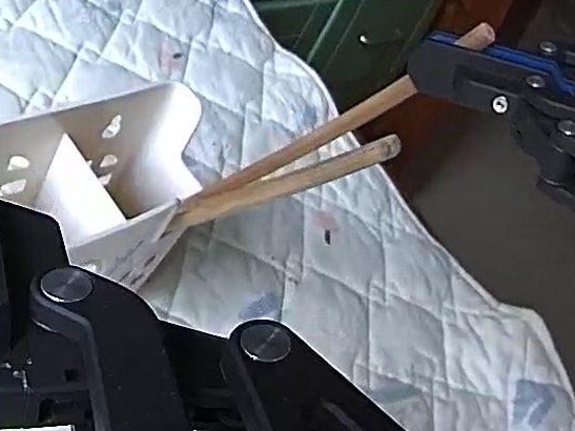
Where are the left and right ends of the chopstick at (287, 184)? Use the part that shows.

(171, 218) and (400, 142)

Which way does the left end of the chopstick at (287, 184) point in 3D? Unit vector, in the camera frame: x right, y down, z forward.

x=-0.71, y=0.16, z=0.68

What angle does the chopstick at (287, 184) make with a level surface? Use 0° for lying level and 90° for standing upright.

62°

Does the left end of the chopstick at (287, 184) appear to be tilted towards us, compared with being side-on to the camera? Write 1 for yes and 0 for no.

0

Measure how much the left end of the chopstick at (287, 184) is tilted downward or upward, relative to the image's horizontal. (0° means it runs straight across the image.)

18° down

